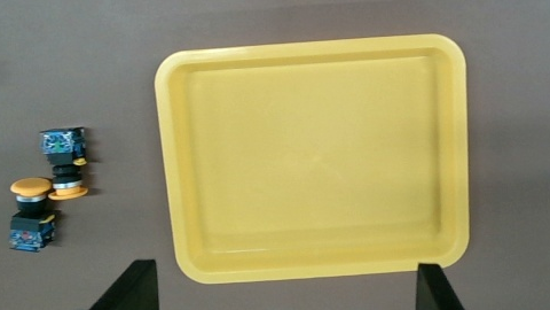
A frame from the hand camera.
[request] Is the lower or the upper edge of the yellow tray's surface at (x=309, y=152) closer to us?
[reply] Upper.
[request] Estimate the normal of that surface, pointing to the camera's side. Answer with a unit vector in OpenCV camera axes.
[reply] x=-0.10, y=0.23, z=-0.97
